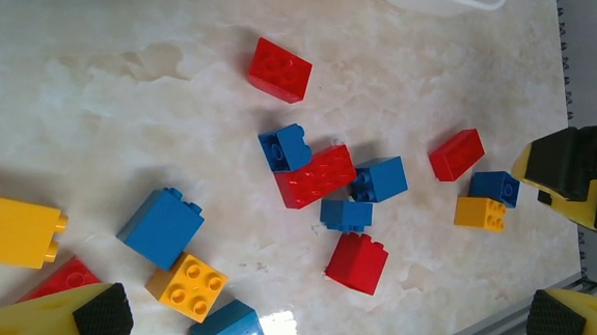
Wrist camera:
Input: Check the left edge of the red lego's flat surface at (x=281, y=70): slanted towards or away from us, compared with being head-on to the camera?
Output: Towards
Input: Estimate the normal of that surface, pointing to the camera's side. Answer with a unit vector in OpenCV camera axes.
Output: [0.48, 0.02, -0.88]
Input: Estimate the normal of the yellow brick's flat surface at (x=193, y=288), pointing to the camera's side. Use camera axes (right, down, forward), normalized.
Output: [0.49, -0.03, -0.87]
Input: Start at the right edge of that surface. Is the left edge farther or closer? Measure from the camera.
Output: Closer
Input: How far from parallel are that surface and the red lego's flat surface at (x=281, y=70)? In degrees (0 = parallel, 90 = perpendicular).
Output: 3 deg
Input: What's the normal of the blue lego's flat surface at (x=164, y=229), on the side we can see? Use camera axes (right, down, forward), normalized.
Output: [0.50, -0.05, -0.87]
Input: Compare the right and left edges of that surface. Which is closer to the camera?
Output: The left edge
